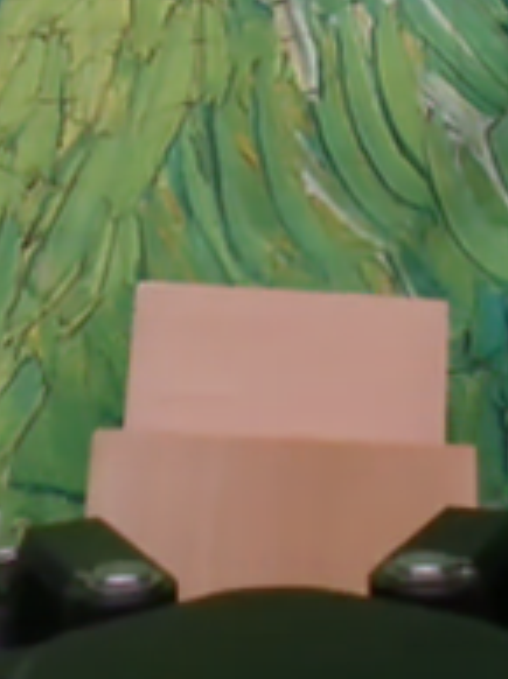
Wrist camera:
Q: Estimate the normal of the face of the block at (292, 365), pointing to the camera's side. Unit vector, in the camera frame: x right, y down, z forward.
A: [0.05, -0.20, -0.98]
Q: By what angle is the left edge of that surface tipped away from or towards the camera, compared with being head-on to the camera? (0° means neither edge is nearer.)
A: 4° towards.
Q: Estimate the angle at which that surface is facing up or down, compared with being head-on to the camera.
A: 11° up.
